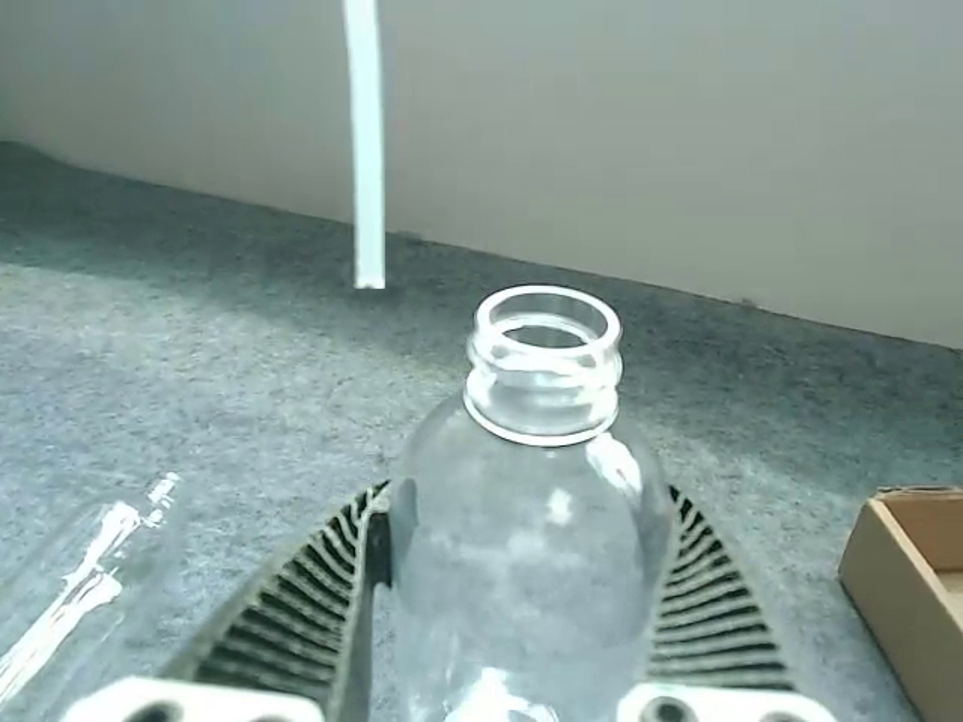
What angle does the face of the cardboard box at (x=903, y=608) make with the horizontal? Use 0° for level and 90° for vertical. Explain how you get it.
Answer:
Normal (right, down, forward): x=-1.00, y=0.02, z=-0.05
Up: x=0.03, y=-0.83, z=-0.56
Result: 89°
